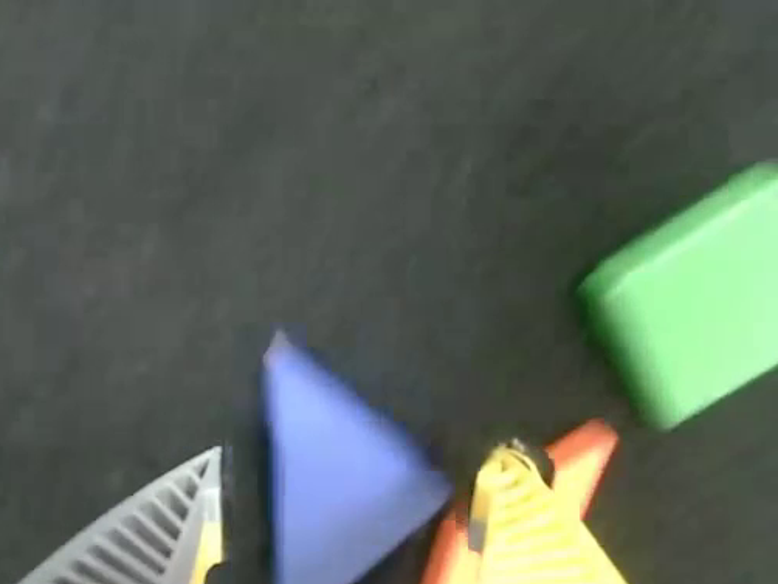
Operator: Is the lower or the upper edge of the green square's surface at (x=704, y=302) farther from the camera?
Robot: lower
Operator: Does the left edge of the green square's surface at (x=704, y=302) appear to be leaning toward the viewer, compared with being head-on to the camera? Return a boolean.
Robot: true
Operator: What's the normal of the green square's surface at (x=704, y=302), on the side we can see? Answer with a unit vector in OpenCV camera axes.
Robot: (0.24, 0.25, -0.94)
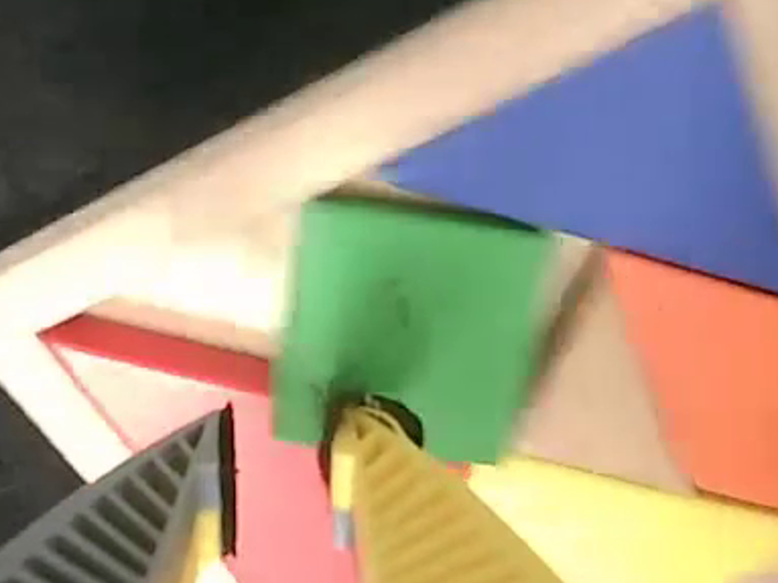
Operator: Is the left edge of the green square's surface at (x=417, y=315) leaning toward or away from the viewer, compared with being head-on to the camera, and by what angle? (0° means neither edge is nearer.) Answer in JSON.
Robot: {"direction": "toward", "degrees": 8}
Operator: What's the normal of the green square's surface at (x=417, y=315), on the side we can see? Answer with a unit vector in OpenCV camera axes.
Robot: (0.09, 0.52, -0.85)
